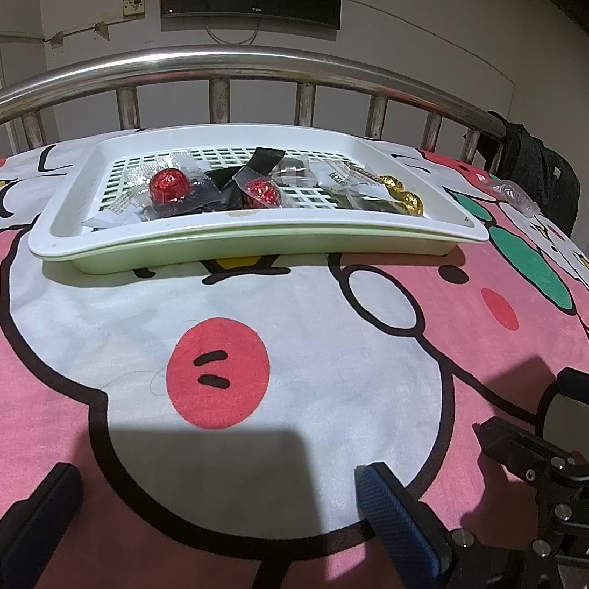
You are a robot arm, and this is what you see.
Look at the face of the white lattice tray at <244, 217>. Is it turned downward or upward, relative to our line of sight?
up

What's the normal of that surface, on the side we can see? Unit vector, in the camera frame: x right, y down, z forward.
x=0.14, y=-0.81, z=-0.57

